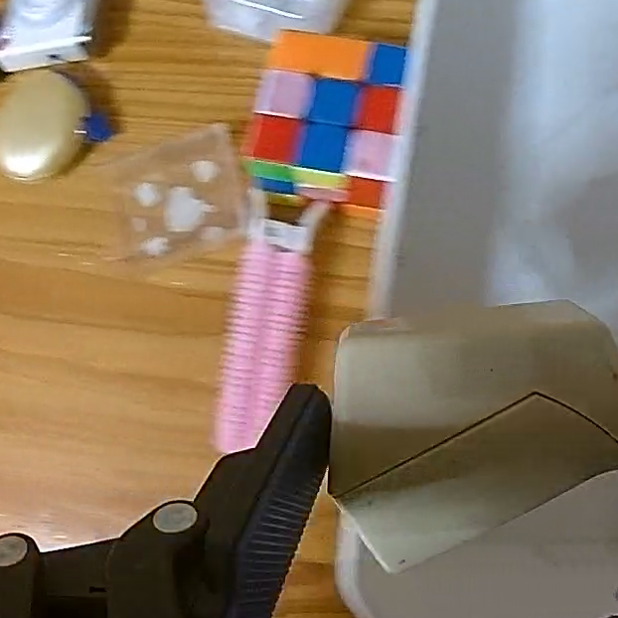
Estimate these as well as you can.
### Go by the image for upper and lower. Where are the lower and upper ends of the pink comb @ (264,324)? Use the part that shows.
(243,456) and (291,194)

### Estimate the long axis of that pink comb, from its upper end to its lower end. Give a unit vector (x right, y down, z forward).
x=-0.19, y=0.98, z=-0.04

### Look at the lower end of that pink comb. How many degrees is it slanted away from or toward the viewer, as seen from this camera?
0°

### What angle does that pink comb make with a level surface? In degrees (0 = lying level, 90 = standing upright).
3°

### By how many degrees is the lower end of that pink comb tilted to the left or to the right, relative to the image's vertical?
10° left

